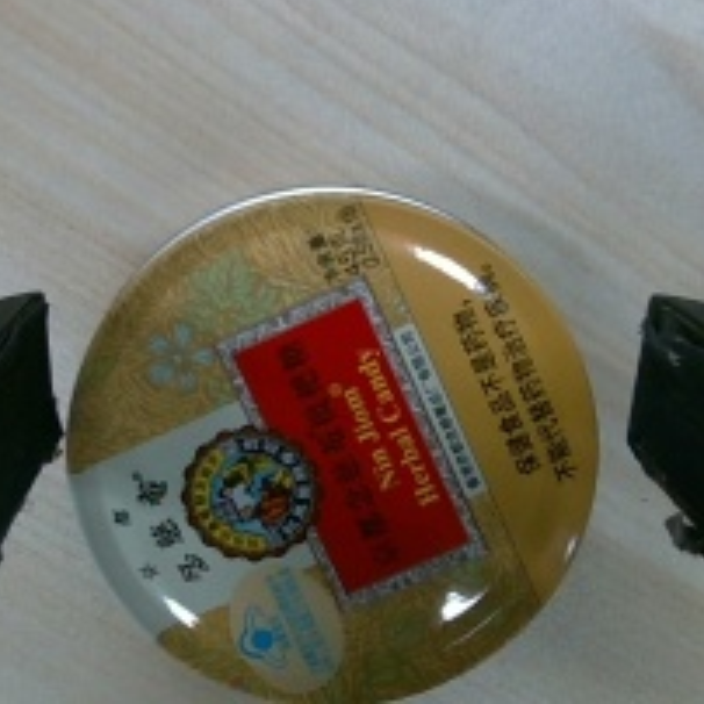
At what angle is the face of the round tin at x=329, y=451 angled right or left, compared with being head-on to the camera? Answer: 3 deg right
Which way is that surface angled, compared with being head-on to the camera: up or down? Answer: down
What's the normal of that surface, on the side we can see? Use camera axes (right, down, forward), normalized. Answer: x=0.08, y=0.19, z=-0.98
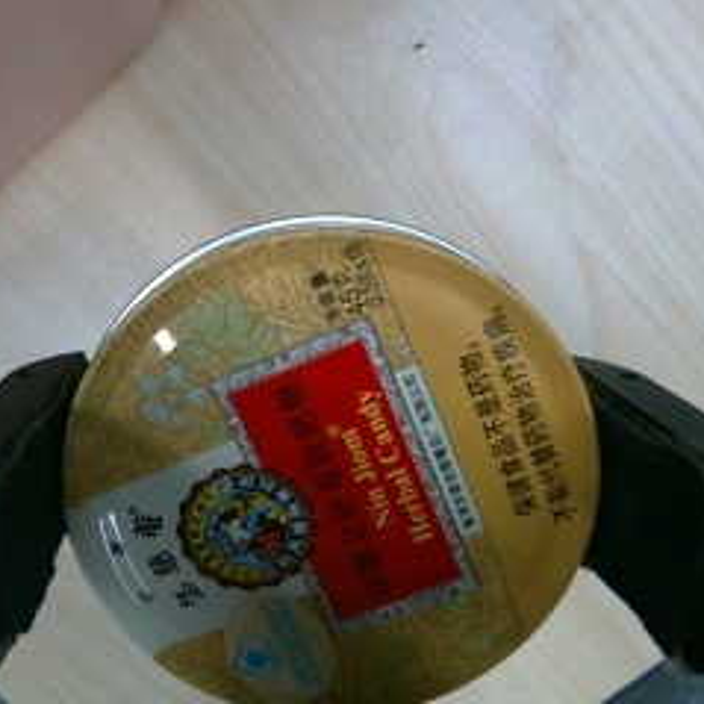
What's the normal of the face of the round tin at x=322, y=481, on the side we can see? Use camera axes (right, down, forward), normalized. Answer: x=0.11, y=0.23, z=-0.97
